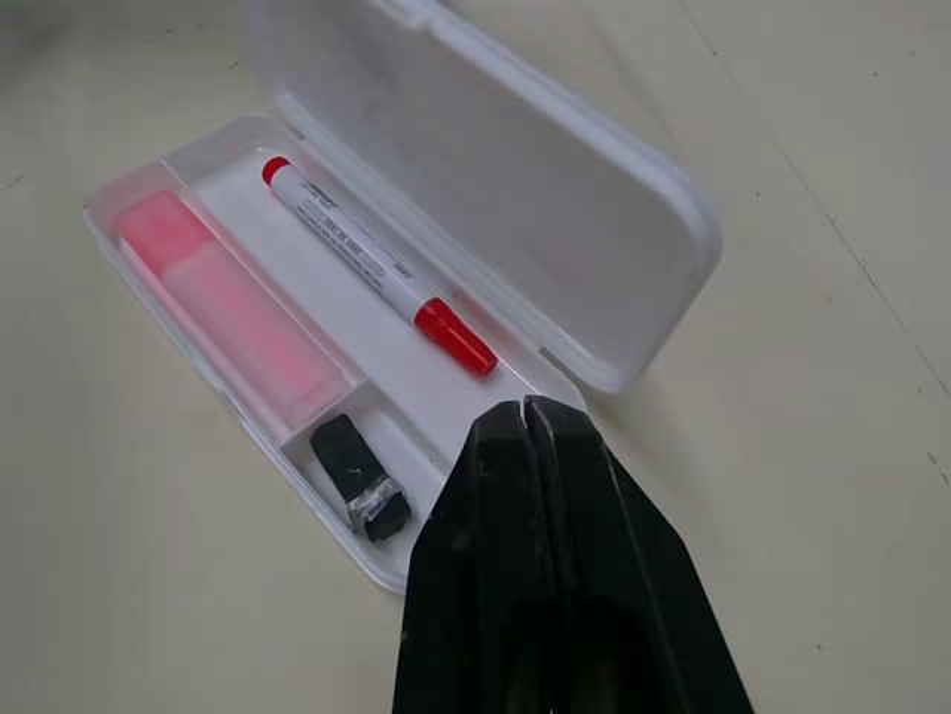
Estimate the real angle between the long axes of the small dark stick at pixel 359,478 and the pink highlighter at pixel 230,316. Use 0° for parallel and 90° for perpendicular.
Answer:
8 degrees
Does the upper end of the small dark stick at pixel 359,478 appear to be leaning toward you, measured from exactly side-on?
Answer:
no
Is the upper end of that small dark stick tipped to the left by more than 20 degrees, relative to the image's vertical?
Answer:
yes
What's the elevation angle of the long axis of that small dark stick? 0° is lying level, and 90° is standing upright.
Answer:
3 degrees
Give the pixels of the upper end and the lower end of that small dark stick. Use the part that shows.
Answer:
324,423 and 394,533
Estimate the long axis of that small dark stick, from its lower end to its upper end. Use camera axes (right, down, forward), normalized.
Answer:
[-0.58, -0.76, 0.28]
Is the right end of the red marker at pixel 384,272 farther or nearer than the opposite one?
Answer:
nearer
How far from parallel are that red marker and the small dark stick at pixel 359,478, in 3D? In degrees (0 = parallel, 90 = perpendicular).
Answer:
9 degrees
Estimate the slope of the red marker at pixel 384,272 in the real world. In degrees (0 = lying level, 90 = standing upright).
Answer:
1 degree
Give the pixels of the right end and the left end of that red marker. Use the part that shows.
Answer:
490,372 and 268,162
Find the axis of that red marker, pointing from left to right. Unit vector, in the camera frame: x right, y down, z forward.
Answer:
[0.70, 0.66, -0.29]
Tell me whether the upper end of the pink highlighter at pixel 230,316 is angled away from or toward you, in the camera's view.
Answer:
away
